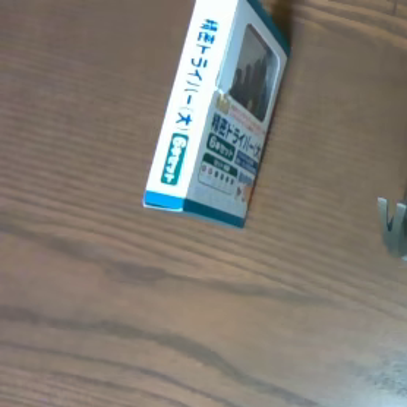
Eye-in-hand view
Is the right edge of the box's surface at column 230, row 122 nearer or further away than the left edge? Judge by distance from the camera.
further away
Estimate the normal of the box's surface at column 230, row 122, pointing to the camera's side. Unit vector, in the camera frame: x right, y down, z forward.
x=0.85, y=0.18, z=-0.49
